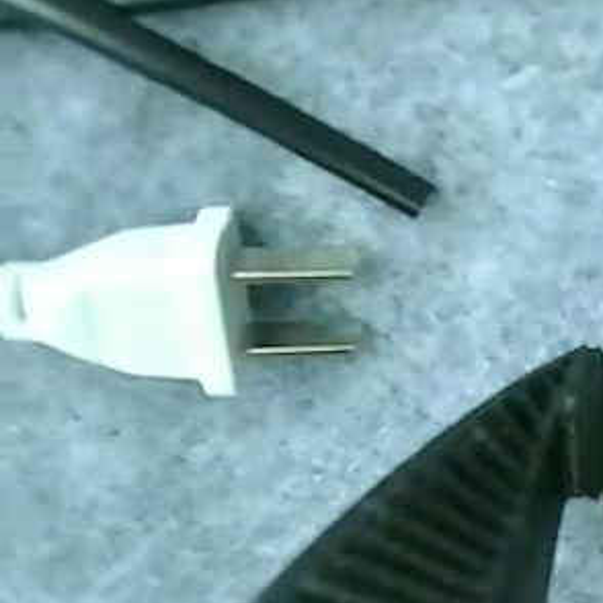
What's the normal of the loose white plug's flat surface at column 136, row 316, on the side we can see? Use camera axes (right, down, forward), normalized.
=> [-0.25, 0.55, -0.80]
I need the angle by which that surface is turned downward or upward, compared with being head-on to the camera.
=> Down by 36°
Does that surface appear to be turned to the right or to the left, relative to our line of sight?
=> Left
